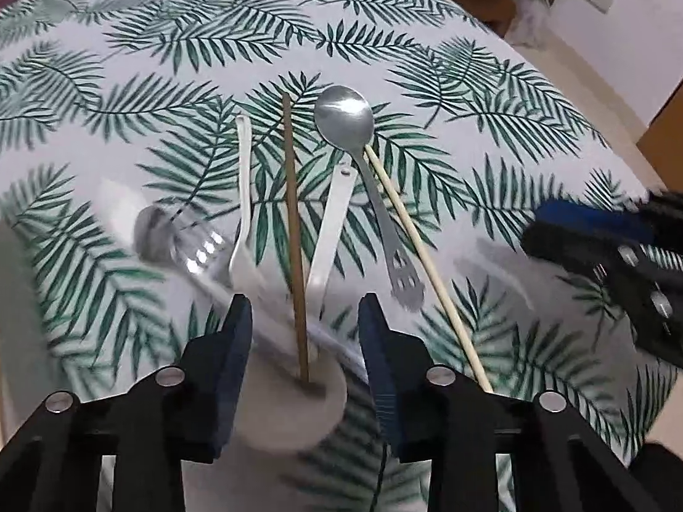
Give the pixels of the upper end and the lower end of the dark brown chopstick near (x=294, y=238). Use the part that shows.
(x=286, y=93) and (x=305, y=382)

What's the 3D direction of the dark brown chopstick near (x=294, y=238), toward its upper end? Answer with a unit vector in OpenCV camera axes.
[-0.12, -0.85, 0.51]

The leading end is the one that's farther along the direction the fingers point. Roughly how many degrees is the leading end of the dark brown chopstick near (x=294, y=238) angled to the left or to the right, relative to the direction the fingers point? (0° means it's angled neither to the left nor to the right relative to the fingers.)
5 degrees left

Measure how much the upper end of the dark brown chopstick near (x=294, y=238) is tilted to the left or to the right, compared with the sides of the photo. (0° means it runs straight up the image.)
4 degrees left

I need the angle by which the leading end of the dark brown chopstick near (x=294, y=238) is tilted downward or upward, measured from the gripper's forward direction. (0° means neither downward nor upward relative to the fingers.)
36 degrees up

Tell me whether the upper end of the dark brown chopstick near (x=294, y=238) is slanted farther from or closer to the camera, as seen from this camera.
farther

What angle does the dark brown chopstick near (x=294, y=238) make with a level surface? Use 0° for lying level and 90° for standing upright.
6 degrees

